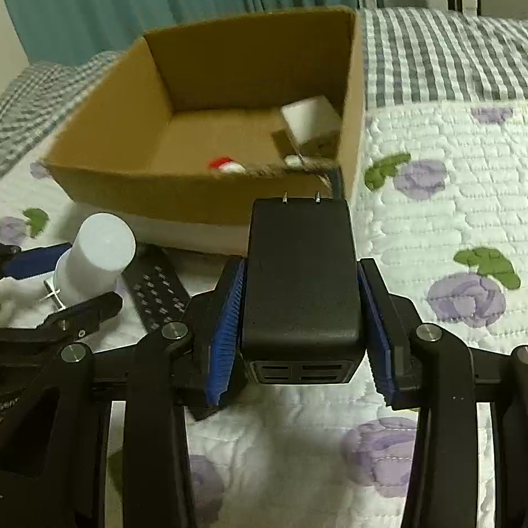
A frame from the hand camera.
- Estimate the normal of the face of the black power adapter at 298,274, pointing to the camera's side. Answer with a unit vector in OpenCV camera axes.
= [-0.03, -0.58, -0.81]
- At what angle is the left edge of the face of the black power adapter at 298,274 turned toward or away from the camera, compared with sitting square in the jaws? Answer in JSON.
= {"direction": "toward", "degrees": 3}
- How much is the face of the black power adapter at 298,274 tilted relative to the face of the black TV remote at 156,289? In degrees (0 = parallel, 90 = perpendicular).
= 16 deg
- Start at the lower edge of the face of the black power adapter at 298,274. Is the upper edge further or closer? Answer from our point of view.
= further
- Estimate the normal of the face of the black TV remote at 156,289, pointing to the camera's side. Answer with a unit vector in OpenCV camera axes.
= [-0.30, -0.55, -0.78]
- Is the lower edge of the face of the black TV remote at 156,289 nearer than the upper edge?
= yep
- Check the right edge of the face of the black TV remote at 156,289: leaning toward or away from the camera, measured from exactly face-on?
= toward
